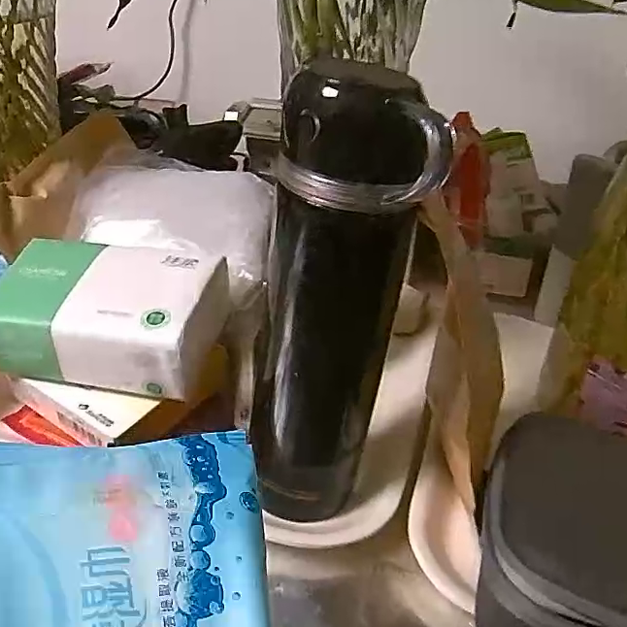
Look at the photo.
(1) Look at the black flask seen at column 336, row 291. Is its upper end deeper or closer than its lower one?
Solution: closer
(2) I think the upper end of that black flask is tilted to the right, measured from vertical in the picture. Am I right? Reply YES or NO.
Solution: YES
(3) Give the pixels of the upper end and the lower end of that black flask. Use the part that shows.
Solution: column 371, row 62 and column 288, row 521
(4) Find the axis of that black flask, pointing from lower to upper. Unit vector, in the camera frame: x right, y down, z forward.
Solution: (0.15, -0.83, -0.53)
